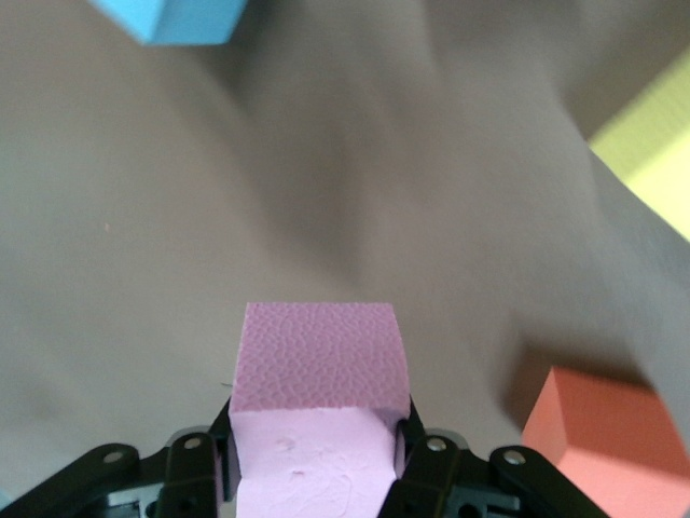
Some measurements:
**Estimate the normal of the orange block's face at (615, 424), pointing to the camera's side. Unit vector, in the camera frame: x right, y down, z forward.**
[0.08, -0.87, -0.49]

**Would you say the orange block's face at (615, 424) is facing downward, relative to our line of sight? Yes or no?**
No

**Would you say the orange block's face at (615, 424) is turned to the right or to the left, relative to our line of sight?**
Right

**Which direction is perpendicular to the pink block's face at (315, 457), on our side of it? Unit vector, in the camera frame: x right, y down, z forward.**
[0.08, 0.43, -0.90]

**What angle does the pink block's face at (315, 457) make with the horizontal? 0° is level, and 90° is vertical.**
21°

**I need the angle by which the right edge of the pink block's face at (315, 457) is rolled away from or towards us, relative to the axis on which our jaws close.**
5° away

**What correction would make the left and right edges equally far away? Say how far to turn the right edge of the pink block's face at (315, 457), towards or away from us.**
Turn it 2° towards us

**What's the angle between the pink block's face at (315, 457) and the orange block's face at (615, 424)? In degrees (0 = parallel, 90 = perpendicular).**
86°

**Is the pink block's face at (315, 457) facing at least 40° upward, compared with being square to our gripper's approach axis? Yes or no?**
No

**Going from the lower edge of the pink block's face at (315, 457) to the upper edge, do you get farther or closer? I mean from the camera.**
Closer

